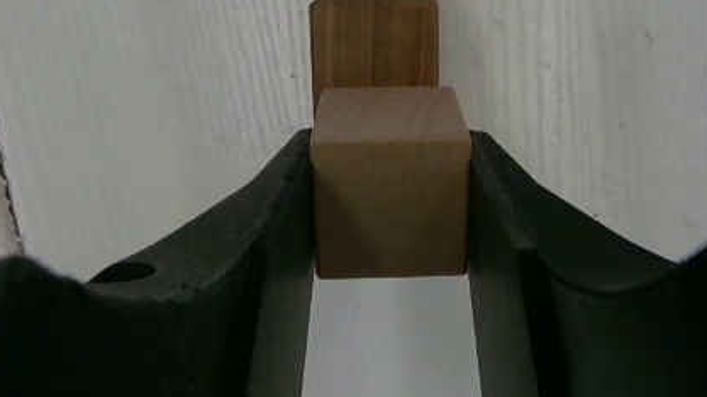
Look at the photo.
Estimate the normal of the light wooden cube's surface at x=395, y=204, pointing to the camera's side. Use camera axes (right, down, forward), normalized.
x=-0.05, y=0.41, z=-0.91

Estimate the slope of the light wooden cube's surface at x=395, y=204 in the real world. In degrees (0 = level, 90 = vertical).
3°

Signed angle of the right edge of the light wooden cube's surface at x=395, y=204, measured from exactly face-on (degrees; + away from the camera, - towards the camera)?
0

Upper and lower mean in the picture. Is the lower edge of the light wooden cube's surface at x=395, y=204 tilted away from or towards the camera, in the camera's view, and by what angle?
away from the camera by 25°

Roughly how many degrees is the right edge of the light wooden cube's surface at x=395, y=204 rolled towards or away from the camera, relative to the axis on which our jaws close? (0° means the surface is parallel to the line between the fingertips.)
away from the camera by 1°

